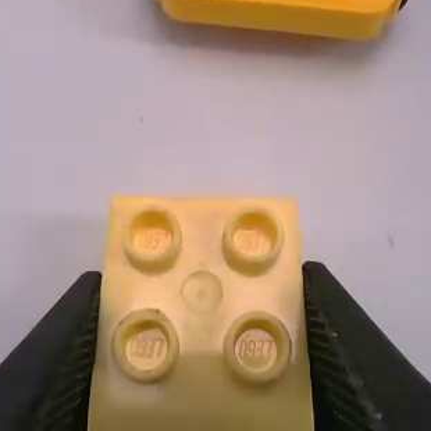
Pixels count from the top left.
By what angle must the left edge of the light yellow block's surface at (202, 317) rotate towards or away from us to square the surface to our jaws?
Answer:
0°
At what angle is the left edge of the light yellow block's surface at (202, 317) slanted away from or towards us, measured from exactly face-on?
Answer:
0°
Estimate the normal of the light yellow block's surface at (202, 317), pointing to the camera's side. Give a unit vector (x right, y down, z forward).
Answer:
[0.03, -0.30, -0.95]
